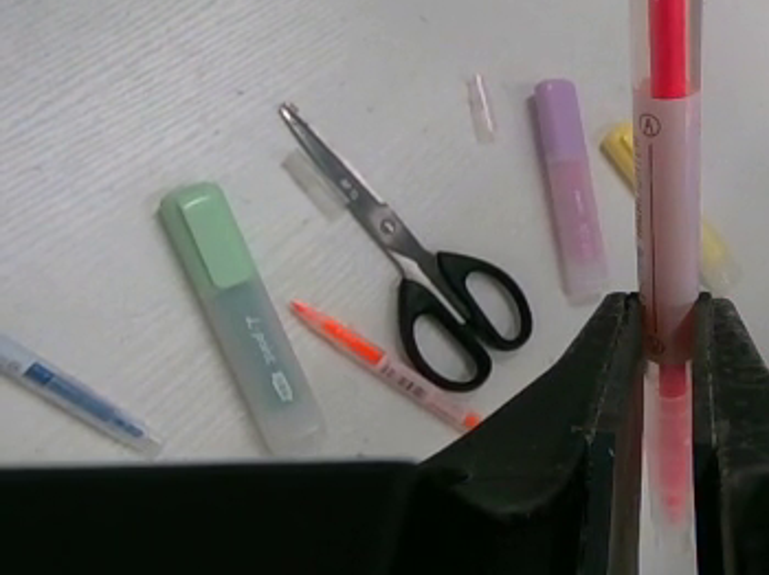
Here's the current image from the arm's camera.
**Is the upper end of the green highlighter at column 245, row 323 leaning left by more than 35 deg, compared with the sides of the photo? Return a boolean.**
false

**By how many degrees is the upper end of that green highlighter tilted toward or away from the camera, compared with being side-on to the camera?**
1 deg toward the camera

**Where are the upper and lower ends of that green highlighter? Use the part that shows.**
column 182, row 188 and column 308, row 454

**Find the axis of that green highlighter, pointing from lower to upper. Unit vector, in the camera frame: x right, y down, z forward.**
x=-0.40, y=-0.92, z=-0.04

